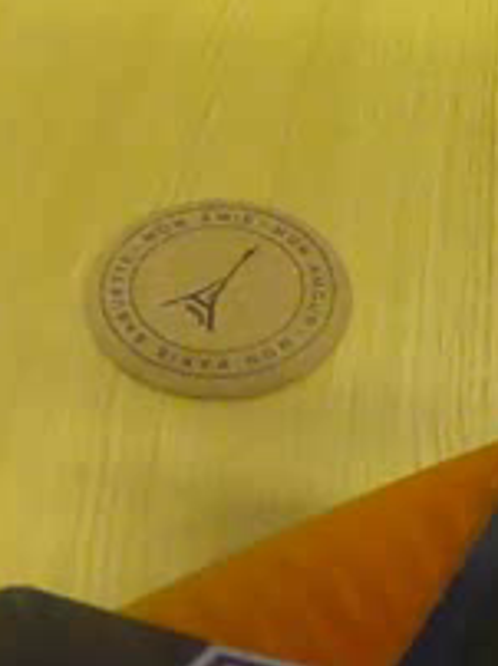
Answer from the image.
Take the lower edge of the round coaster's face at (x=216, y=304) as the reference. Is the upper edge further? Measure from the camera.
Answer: yes
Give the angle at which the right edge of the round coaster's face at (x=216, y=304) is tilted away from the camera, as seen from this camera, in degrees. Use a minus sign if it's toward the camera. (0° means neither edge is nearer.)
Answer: -10
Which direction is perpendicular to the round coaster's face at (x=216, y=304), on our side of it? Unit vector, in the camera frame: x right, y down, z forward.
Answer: [-0.12, -0.56, -0.82]
